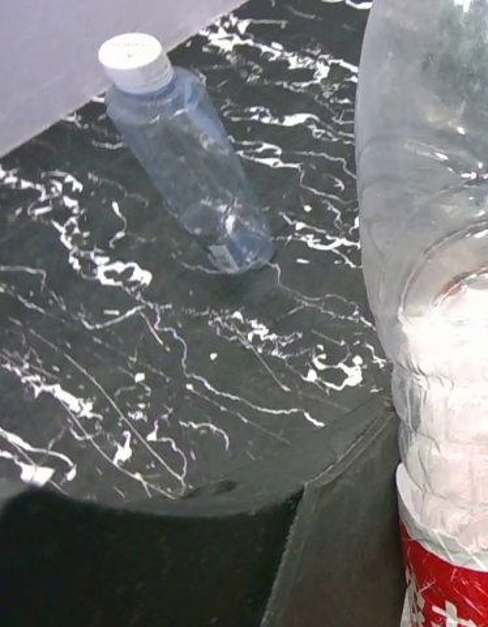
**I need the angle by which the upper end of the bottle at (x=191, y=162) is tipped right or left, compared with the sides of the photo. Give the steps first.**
Ends: upper (x=116, y=36); lower (x=253, y=268)
Result: Left by 31 deg.

